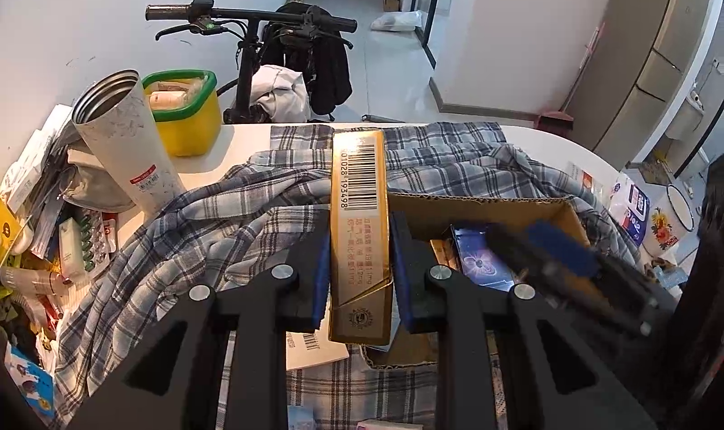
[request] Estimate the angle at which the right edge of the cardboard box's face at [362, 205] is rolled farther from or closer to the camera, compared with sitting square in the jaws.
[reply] 5° closer
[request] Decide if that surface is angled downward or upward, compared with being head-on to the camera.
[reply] up
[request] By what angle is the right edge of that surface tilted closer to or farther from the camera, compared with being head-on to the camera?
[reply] 4° closer
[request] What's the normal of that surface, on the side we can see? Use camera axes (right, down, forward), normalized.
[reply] x=-0.07, y=-0.21, z=-0.97
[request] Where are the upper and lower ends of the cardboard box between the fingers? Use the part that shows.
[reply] [360, 130] and [359, 345]
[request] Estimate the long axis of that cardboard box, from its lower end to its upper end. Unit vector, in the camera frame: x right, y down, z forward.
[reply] x=0.00, y=-0.98, z=0.18
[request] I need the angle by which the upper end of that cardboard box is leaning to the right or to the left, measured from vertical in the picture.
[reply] 0°
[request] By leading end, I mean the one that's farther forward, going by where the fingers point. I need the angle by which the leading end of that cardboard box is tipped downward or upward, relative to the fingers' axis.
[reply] 50° up
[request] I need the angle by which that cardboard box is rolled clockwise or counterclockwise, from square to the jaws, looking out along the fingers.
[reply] 0°
